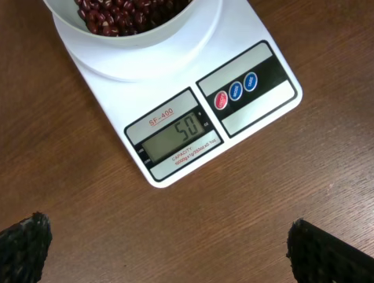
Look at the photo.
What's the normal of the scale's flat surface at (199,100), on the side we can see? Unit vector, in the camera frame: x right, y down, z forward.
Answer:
x=0.01, y=0.04, z=-1.00
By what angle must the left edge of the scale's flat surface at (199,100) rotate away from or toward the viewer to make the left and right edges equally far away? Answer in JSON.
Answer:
{"turn": "away", "degrees": 4}
